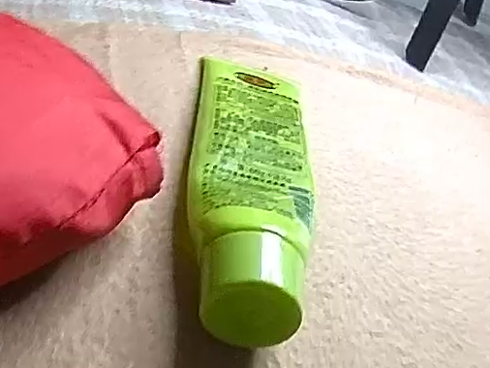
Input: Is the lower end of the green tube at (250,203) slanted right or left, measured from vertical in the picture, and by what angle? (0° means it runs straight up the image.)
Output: 1 degree right
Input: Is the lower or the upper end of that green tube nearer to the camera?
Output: the lower end
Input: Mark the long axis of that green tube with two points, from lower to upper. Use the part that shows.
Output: (250,351) and (245,57)
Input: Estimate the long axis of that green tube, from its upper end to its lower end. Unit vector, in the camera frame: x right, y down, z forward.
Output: x=0.00, y=0.54, z=-0.84
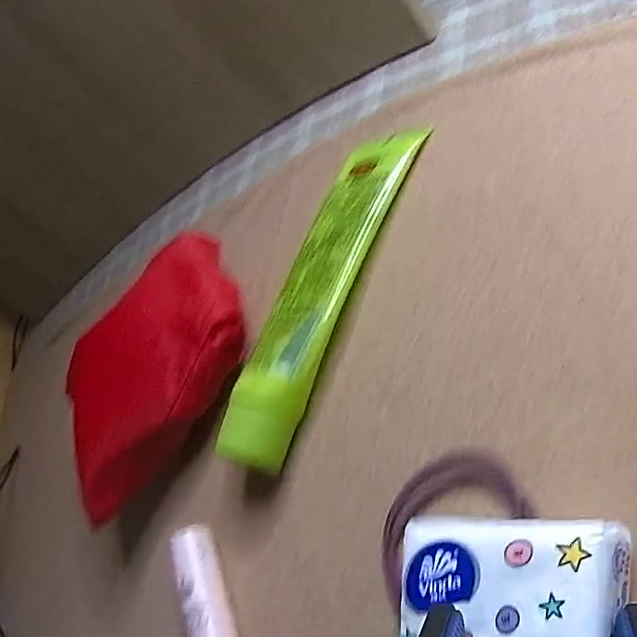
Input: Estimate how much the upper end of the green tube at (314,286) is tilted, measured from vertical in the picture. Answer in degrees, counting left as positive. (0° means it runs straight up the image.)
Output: -25
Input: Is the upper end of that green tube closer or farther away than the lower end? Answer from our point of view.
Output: farther away
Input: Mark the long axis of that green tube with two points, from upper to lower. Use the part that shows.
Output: (404,117) and (243,465)
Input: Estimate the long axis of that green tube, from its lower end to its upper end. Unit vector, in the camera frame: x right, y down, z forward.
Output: x=0.36, y=-0.86, z=0.35
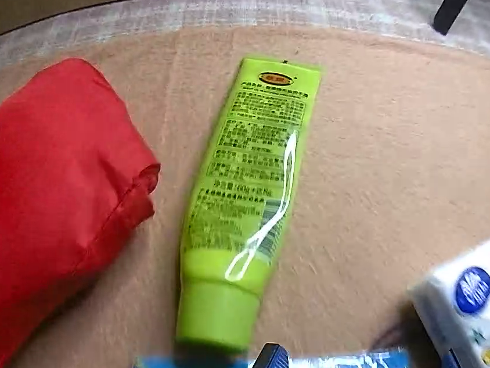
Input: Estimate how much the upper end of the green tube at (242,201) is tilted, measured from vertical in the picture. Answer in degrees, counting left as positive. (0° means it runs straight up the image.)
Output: -13
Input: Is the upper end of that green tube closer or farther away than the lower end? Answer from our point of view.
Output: farther away
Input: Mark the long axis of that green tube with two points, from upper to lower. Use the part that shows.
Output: (283,58) and (217,348)
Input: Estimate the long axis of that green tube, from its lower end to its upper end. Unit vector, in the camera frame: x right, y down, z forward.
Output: x=0.19, y=-0.78, z=0.59
